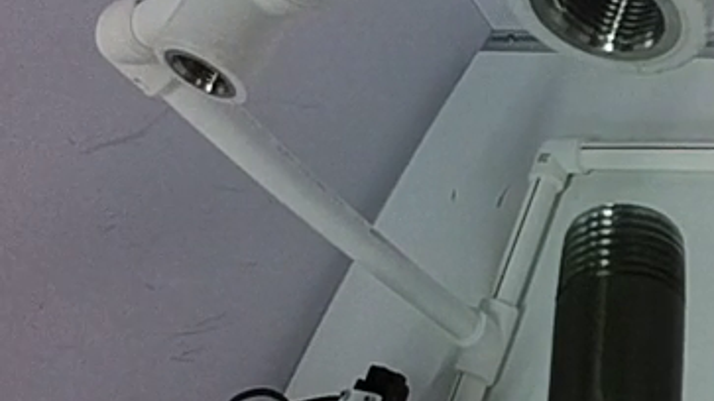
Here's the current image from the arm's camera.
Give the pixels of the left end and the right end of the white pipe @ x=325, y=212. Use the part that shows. x=178, y=80 and x=479, y=335
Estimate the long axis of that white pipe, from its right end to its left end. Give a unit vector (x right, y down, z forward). (-0.58, -0.51, -0.63)
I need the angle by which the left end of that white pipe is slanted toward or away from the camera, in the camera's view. Toward by 42°.
